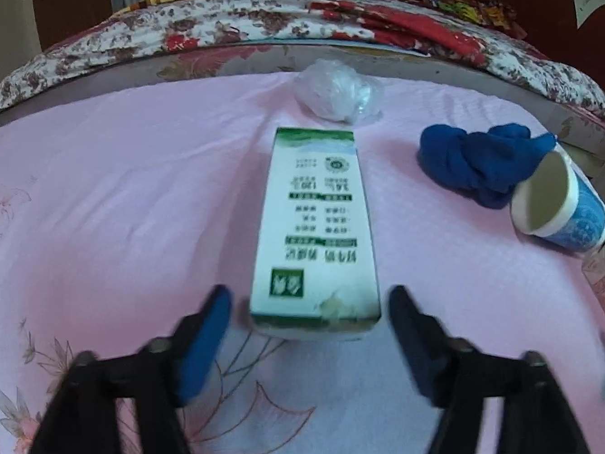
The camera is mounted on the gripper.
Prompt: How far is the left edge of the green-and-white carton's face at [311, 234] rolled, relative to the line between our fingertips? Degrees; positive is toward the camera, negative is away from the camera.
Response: 2

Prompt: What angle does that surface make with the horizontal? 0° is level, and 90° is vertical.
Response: 1°

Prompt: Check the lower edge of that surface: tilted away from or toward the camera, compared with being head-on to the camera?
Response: toward the camera

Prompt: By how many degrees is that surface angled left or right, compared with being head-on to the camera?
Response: 4° right

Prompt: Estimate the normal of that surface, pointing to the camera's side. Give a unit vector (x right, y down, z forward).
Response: (0.04, -0.62, -0.78)

